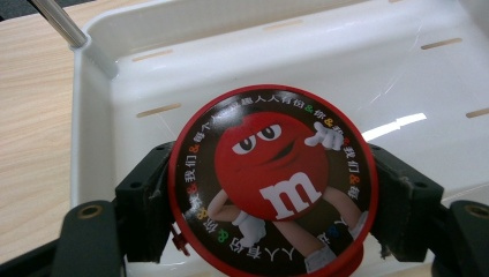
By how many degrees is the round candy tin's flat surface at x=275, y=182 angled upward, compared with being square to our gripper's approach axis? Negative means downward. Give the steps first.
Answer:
Normal (right, down, forward): (-0.01, -0.42, -0.91)
Fingers: (0.00, -0.30, 0.95)
Result: 43
